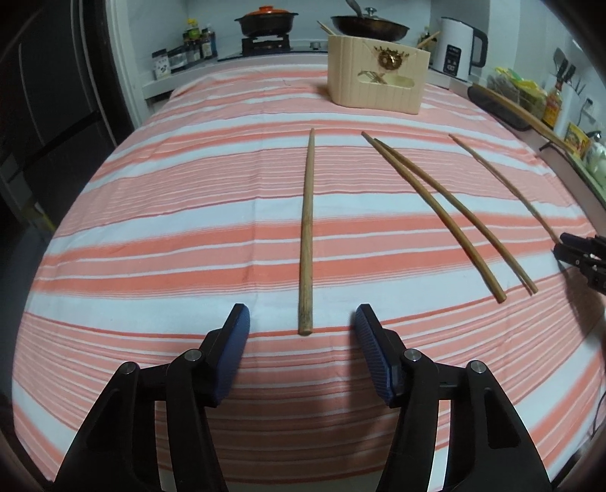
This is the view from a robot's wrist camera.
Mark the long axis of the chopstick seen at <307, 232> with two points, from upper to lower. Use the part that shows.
<310, 128> and <303, 335>

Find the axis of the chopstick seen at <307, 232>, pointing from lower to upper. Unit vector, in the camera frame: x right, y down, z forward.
x=0.04, y=-0.79, z=0.62

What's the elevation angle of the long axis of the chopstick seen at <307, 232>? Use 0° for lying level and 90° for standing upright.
1°.

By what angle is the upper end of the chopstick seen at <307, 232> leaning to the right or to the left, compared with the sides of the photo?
Right by 2°.

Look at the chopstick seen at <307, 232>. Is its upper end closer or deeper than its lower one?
Deeper.

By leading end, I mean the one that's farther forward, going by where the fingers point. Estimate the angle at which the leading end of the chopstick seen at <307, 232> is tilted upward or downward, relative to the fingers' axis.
Up by 38°.

